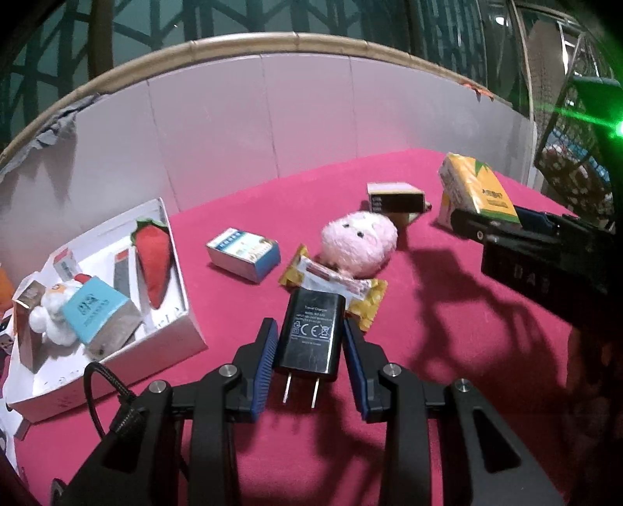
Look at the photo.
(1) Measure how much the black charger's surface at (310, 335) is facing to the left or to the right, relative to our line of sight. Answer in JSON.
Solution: {"direction": "right", "degrees": 2}
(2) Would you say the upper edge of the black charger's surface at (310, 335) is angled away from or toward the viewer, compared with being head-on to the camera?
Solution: Away
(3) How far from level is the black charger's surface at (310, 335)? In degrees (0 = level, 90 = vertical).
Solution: 12°
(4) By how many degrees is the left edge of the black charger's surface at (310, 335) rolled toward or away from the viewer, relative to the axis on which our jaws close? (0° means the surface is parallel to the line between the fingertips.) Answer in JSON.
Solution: {"direction": "toward", "degrees": 1}
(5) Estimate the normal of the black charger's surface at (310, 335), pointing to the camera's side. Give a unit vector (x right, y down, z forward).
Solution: x=0.03, y=-0.68, z=-0.73
